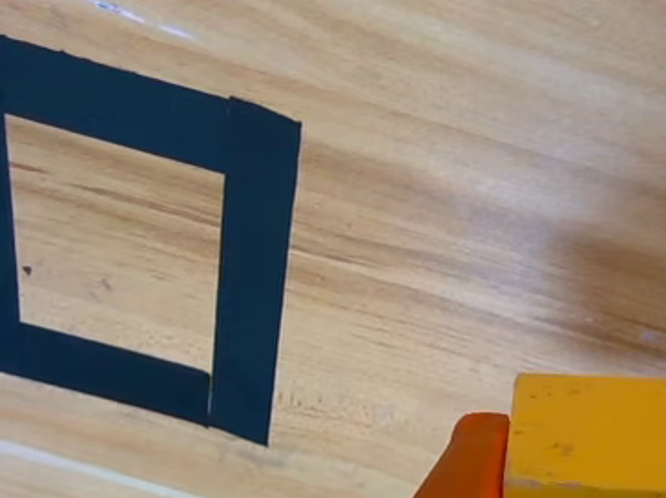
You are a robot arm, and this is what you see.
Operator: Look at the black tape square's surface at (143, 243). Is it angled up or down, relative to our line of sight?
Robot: down
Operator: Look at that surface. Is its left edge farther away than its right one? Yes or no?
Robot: yes
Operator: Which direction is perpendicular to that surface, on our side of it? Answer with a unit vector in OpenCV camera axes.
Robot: x=-0.39, y=0.23, z=-0.89
